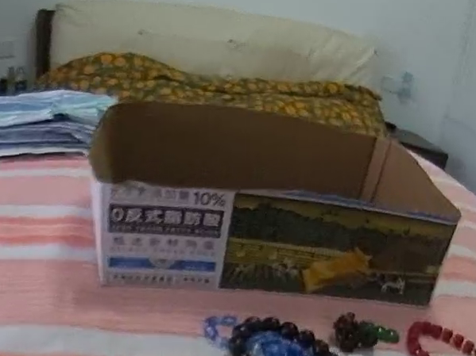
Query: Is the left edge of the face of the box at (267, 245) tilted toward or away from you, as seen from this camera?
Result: toward
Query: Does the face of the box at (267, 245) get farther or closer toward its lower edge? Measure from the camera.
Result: farther
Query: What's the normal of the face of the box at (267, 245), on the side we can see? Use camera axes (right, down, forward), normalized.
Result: x=0.16, y=0.37, z=-0.91
